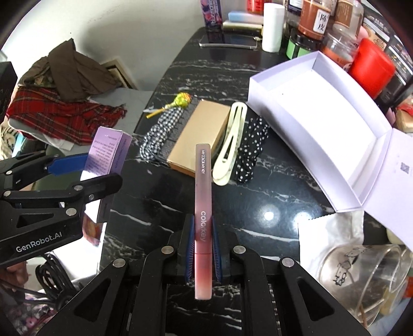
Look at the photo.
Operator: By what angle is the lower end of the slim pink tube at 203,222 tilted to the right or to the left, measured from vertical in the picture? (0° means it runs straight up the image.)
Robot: 0°
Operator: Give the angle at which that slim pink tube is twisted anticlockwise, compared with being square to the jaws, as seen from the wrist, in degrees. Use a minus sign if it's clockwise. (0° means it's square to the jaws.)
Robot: 1
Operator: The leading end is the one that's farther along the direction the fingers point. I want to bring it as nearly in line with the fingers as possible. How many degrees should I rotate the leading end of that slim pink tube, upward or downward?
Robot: Turn it 58° down
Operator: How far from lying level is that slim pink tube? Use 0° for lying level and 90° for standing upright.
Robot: 2°
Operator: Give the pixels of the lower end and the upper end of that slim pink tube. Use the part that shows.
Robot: 204,299 and 202,144
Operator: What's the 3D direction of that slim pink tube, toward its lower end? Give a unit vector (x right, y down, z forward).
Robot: x=0.01, y=0.94, z=-0.34
